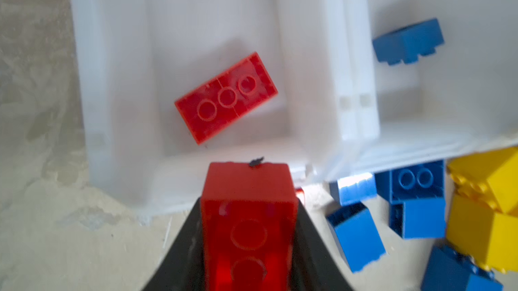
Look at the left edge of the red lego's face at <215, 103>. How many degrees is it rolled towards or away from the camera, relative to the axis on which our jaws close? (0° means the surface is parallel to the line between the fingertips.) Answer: 5° towards
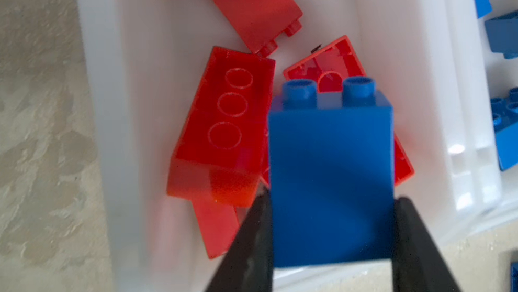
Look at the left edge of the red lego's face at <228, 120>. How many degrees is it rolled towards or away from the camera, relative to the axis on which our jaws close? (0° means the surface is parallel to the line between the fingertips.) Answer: 15° towards
